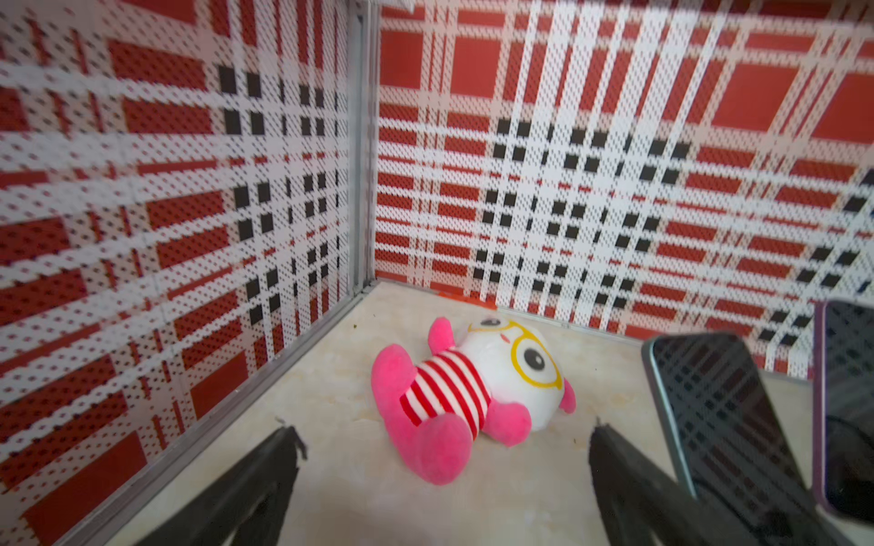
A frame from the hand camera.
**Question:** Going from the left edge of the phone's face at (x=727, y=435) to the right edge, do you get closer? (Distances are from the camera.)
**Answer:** No

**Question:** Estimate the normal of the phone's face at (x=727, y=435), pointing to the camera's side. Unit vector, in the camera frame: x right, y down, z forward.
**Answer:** (0.16, -0.35, -0.92)

